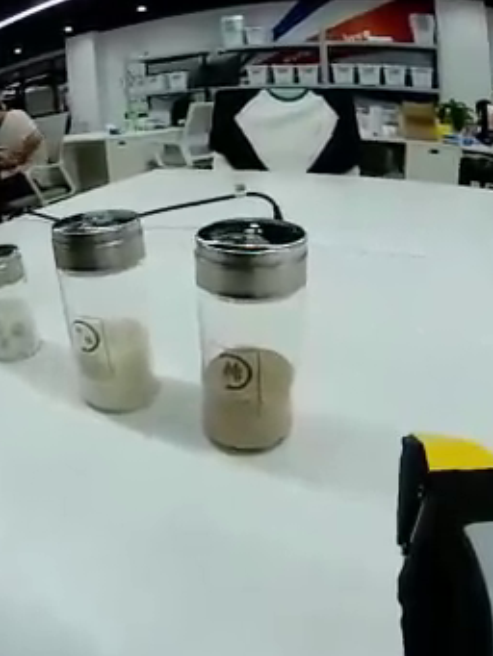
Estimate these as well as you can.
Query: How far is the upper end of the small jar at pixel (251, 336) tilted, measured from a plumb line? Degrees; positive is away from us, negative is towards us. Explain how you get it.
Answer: Ends: upper (255, 220); lower (242, 451)
Axis, lower to upper (right, down, forward): [0.04, -0.87, -0.50]
Up: [0.00, -0.86, -0.51]
Result: 1
